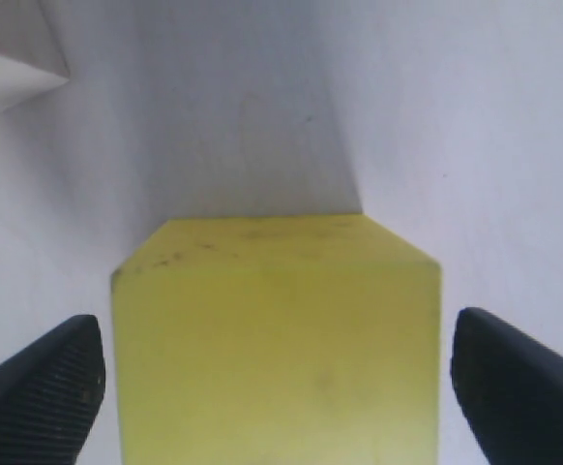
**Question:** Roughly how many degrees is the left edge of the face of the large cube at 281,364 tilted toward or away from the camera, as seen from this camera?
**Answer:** Toward by 4 degrees

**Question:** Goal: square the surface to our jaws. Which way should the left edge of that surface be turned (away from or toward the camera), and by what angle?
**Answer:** Turn it away from the camera by 2 degrees

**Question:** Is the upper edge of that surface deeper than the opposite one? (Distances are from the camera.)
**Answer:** No

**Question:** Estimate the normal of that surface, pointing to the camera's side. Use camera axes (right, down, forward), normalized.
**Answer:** (0.07, 0.16, -0.98)

